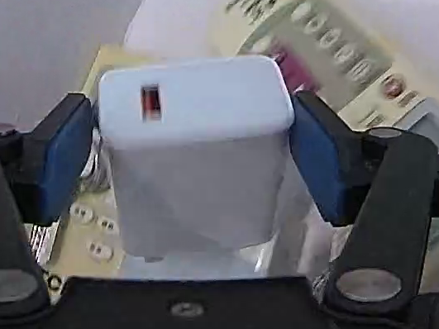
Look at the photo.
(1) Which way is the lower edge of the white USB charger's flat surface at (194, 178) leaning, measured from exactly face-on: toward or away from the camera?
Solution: away
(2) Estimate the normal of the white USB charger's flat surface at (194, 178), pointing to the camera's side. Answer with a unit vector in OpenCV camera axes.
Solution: (0.07, 0.71, -0.70)
